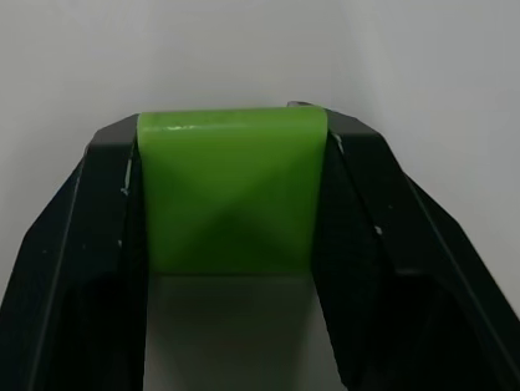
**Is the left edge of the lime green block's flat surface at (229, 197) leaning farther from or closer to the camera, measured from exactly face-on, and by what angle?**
4° closer to the camera

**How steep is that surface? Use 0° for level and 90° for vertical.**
53°

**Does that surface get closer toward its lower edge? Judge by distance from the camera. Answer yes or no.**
No

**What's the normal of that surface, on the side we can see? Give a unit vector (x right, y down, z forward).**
(0.12, 0.52, -0.84)

